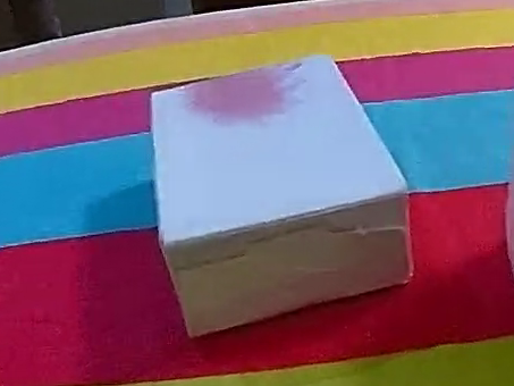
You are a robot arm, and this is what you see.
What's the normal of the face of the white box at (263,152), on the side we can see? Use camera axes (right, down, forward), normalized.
(-0.18, -0.79, -0.58)
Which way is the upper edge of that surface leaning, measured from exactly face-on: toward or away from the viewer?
Away from the viewer
